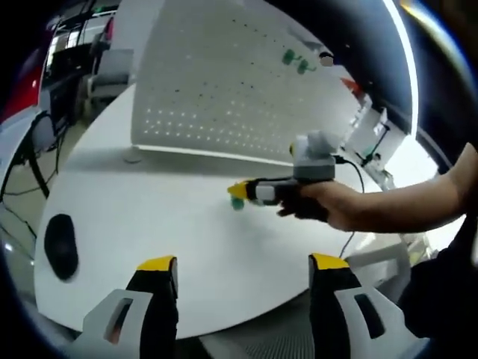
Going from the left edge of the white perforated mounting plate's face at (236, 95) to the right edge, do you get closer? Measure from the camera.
No

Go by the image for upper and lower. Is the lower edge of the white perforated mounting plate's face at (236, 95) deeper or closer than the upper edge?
Deeper

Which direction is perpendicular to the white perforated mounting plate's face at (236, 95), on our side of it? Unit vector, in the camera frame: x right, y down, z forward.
(0.33, 0.70, -0.63)

